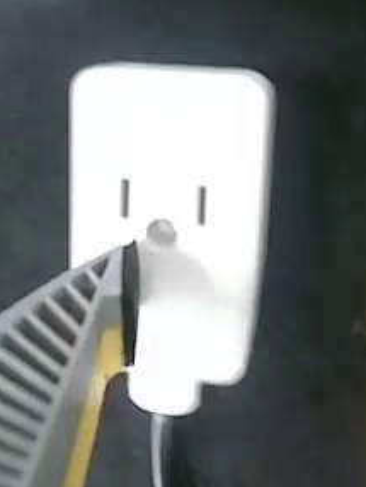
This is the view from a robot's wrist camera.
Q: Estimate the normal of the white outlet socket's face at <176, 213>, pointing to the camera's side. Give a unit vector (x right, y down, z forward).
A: x=-0.11, y=0.25, z=-0.96
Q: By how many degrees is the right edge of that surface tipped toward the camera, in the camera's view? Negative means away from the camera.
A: 7
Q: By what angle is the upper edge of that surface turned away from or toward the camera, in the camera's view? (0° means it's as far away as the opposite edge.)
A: 13° toward the camera.
